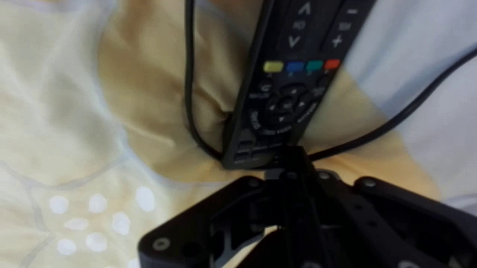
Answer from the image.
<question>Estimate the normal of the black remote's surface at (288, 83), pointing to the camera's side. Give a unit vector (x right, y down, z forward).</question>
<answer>(0.24, 0.67, -0.70)</answer>
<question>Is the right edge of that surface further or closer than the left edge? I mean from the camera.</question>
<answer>Further.</answer>
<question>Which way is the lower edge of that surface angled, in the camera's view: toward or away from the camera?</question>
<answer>Away.</answer>
